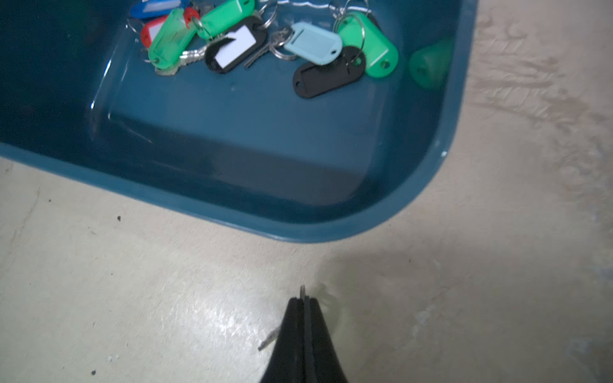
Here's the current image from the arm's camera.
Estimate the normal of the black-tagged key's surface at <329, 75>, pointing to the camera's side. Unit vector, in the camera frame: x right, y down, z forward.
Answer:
(-0.20, -0.03, -0.98)
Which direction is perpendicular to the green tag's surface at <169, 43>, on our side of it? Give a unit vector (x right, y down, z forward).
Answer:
(0.00, -0.03, -1.00)
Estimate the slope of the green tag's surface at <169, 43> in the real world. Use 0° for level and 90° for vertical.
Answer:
11 deg
